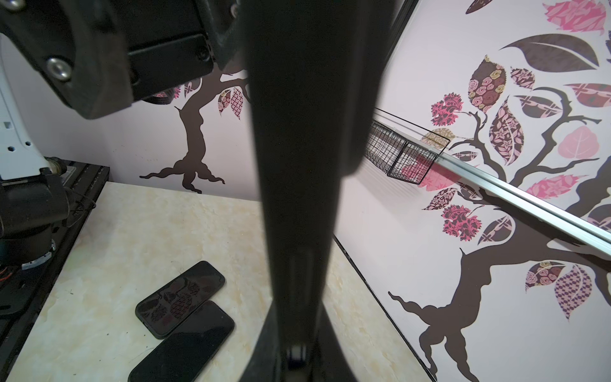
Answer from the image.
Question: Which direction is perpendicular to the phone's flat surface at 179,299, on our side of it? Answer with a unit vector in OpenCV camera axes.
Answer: (0.42, -0.82, -0.38)

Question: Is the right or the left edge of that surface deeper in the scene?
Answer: Right.

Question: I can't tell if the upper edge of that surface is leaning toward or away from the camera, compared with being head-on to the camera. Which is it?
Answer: Away.

